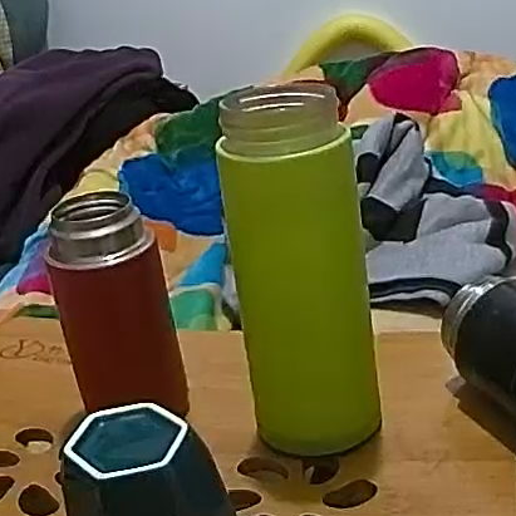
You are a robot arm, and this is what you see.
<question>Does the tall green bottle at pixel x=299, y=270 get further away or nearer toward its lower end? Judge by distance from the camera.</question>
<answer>further away</answer>
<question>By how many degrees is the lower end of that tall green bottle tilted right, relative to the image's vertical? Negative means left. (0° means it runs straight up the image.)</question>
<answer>8</answer>
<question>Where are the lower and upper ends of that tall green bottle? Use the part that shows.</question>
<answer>x=326, y=454 and x=272, y=84</answer>
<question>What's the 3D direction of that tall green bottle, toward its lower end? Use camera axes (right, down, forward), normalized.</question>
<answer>x=0.15, y=0.90, z=0.40</answer>
